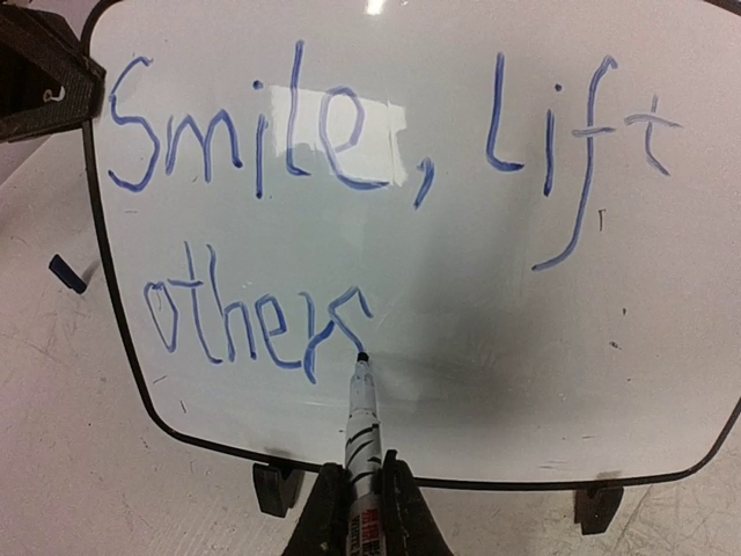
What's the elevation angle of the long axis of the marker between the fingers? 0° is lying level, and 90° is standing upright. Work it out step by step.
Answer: Ends: lower (365, 555); upper (361, 352)
Axis, upper to lower (right, down, forward): x=0.03, y=0.28, z=-0.96
Up: x=-0.06, y=-0.58, z=-0.81
Result: 38°
